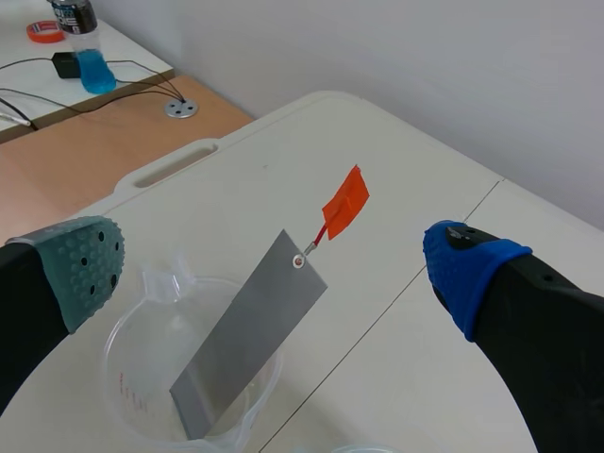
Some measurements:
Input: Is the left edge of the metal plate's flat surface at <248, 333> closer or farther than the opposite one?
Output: Farther.
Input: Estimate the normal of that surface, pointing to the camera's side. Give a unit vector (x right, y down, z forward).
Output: (-0.64, -0.10, -0.76)
